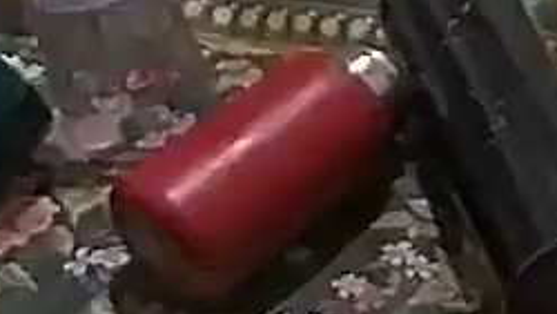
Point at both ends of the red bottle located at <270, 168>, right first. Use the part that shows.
<394, 60> and <143, 272>

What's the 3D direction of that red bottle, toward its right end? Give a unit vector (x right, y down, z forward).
[0.68, -0.61, 0.41]

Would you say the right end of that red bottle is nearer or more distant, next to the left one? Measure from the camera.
more distant

